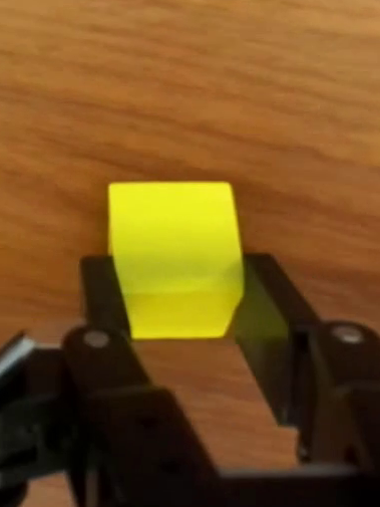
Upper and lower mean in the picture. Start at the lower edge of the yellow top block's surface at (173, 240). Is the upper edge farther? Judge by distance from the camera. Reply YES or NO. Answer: YES
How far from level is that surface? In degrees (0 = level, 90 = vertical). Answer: 40 degrees
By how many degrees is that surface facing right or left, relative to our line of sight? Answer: 8 degrees right
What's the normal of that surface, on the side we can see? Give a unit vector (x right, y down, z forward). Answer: [0.14, -0.43, -0.89]
